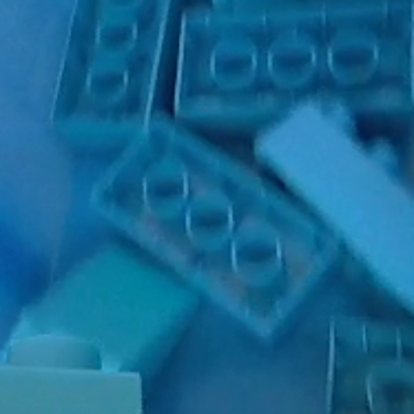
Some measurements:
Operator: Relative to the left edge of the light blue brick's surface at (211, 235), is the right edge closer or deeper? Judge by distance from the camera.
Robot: closer
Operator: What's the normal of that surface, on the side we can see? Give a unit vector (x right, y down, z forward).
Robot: [-0.21, -0.25, -0.95]
